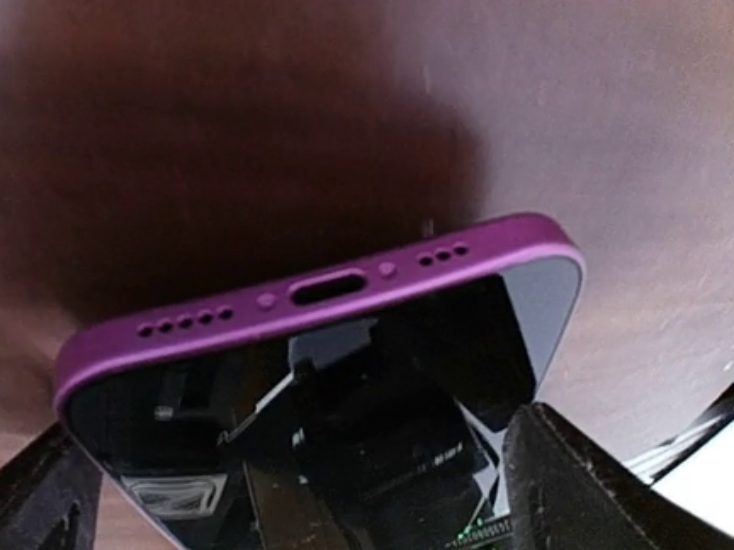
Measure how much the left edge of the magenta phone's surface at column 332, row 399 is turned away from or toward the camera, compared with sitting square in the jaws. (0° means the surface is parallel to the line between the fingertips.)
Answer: 10 degrees toward the camera.
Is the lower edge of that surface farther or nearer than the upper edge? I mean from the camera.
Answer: Farther.
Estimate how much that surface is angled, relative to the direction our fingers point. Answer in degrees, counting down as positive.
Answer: 4
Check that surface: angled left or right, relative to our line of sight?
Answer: Right.
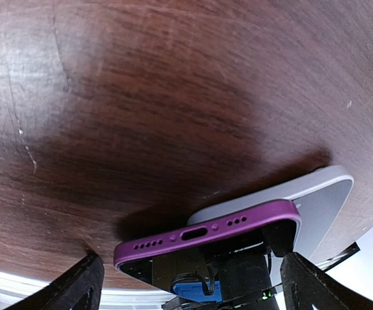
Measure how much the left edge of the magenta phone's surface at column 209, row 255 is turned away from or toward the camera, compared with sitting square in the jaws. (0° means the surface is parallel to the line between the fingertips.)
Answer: 5 degrees toward the camera.
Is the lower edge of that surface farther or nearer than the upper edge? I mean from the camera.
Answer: Farther.
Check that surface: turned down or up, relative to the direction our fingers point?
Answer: Down.
